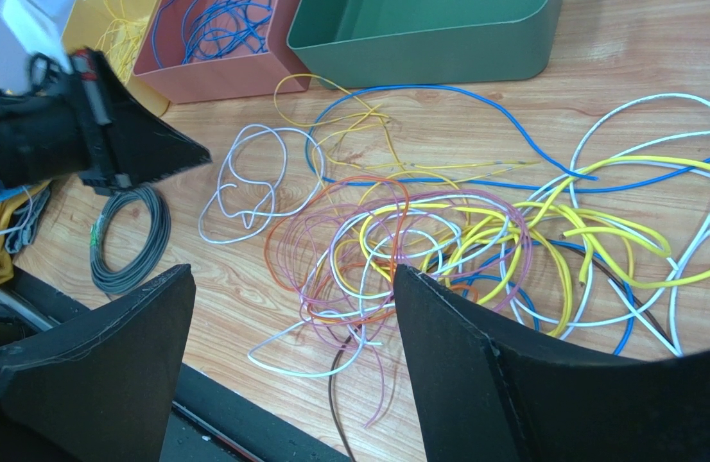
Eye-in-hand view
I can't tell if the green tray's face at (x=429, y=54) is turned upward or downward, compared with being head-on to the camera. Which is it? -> Down
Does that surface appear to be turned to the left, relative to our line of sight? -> Yes
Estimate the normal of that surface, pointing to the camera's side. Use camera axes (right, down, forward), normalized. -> (-0.26, 0.95, -0.19)
